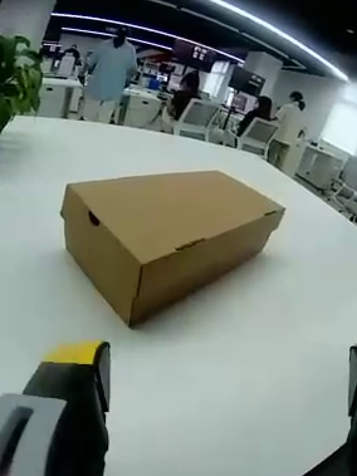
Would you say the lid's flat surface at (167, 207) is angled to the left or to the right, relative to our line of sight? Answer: to the right
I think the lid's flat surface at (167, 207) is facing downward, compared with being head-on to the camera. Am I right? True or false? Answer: false
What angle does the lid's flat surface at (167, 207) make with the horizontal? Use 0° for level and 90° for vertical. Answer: 0°
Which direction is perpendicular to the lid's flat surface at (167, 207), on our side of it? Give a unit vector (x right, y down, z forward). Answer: [0.24, -0.82, -0.53]
